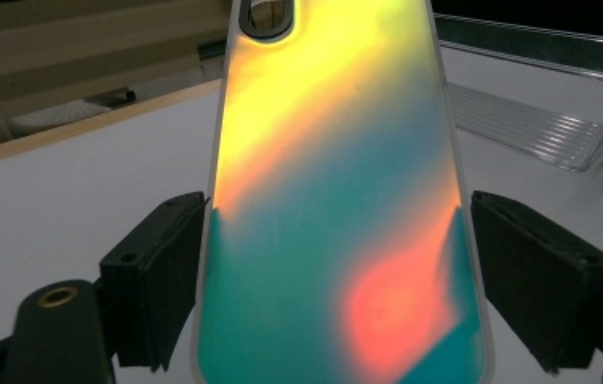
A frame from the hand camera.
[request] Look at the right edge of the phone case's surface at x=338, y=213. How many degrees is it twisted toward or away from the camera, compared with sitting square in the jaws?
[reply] 3° toward.
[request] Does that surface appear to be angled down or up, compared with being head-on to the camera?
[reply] Up.
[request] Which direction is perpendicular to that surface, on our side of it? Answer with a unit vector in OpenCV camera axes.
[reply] (-0.04, -0.34, -0.94)
